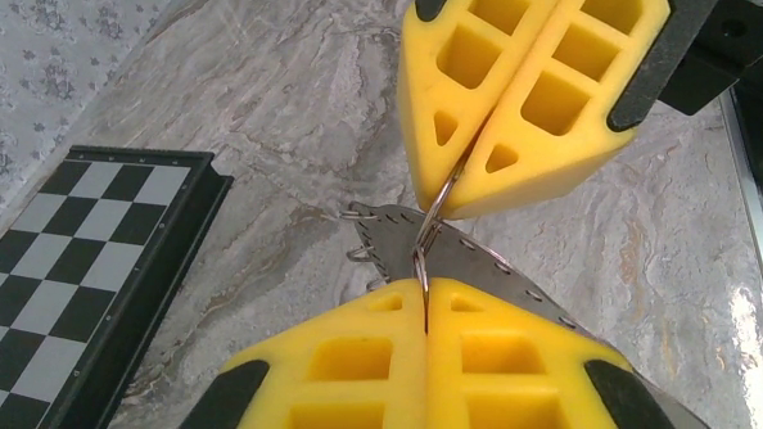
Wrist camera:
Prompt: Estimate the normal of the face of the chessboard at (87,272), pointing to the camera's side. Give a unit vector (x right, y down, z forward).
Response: x=-0.26, y=-0.51, z=-0.82

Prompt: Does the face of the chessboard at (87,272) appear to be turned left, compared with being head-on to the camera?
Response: yep

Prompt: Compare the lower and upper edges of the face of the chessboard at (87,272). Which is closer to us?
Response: lower

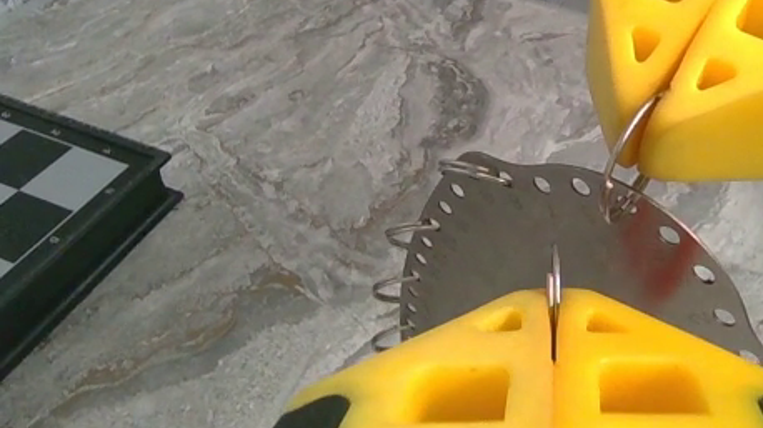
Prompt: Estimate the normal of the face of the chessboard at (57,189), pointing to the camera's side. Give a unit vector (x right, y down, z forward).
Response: x=-0.03, y=-0.63, z=-0.78

